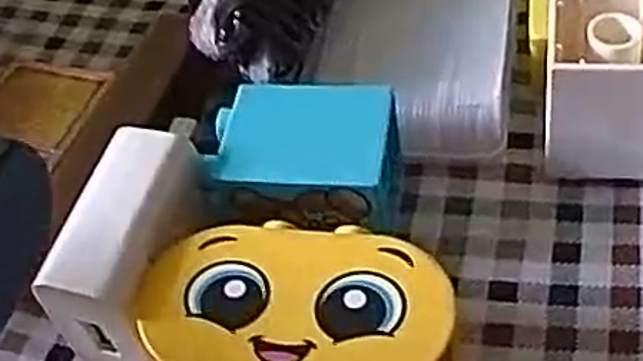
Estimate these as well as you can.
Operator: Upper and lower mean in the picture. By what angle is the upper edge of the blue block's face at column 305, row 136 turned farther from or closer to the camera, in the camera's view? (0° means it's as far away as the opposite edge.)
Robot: farther by 41 degrees
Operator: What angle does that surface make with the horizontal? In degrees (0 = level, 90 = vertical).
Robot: 2 degrees
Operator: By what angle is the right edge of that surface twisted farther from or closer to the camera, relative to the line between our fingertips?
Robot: closer by 5 degrees
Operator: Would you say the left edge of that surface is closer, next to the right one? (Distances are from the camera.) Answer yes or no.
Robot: no
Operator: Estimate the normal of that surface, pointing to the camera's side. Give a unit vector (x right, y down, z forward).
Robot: x=-0.16, y=-0.61, z=-0.78
